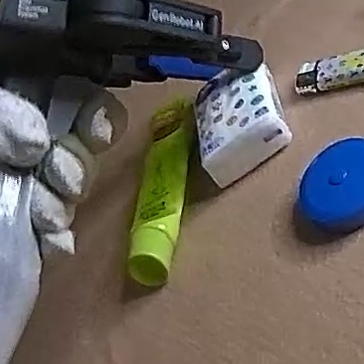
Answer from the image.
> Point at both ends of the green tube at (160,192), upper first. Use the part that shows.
(179,98) and (148,286)
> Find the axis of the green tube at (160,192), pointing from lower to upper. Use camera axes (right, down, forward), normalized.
[0.11, -0.67, 0.74]
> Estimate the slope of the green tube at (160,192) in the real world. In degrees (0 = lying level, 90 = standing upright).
6°.
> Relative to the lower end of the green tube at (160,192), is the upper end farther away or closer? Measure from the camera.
Farther away.
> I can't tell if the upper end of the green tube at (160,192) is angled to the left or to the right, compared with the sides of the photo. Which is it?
Right.
